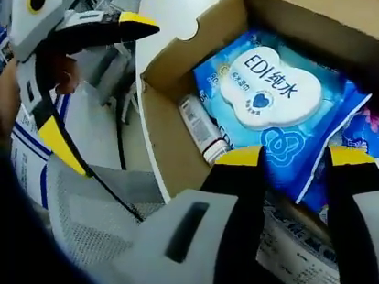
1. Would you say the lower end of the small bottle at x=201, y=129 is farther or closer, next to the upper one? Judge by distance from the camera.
closer
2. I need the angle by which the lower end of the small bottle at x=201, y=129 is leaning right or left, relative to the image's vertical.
right by 30 degrees
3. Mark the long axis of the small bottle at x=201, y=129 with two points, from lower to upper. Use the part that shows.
x=220, y=159 and x=184, y=97
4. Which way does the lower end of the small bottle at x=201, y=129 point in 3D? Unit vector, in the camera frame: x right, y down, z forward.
x=0.34, y=0.71, z=-0.61
